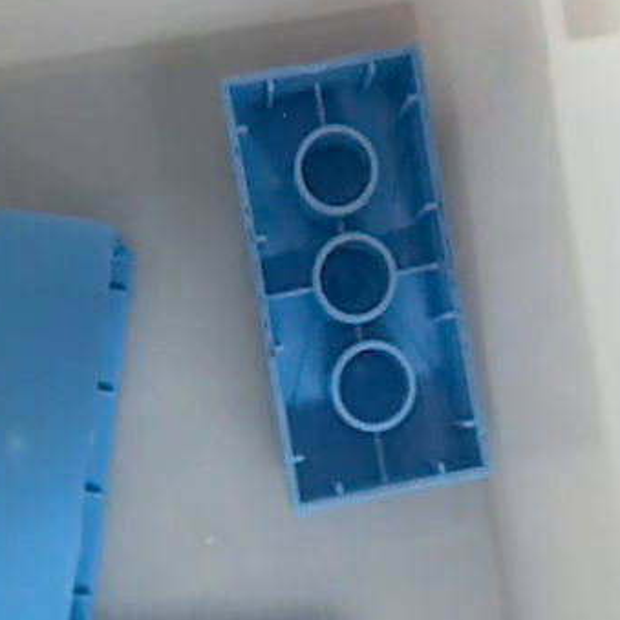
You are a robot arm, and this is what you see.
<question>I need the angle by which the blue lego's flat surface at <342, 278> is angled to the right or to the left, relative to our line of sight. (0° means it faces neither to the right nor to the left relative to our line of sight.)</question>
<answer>0 degrees</answer>
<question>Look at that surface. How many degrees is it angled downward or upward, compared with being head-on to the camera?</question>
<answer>5 degrees upward</answer>
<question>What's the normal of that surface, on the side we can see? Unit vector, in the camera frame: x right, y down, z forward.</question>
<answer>x=-0.02, y=-0.06, z=-1.00</answer>
